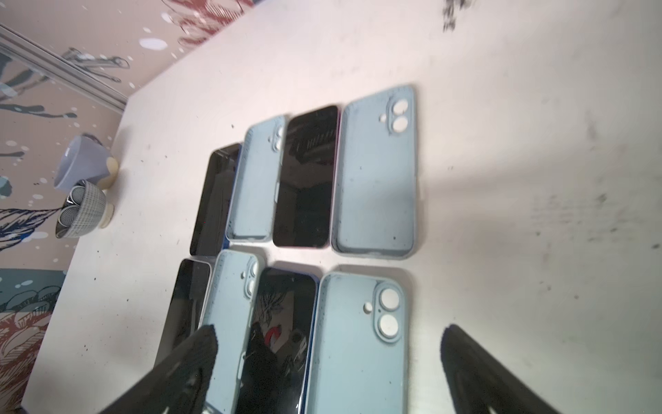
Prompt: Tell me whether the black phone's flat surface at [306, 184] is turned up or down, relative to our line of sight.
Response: Up.

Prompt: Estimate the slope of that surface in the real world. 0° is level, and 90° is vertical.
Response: 1 deg.

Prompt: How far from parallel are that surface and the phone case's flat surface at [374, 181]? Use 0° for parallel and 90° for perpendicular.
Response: 0 deg.

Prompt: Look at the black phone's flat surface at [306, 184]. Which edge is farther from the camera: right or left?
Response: Left.

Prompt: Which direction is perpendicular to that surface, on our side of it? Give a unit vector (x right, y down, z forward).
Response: [-0.48, -0.27, -0.83]

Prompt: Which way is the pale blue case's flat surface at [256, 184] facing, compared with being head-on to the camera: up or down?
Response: Up.

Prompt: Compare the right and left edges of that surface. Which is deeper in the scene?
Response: Left.

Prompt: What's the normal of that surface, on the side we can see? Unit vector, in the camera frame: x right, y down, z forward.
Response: [-0.48, -0.28, -0.83]

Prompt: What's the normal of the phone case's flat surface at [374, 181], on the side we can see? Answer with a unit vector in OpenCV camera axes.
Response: [-0.48, -0.28, -0.83]

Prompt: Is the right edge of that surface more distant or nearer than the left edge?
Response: Nearer.

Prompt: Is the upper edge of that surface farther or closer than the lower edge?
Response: Farther.

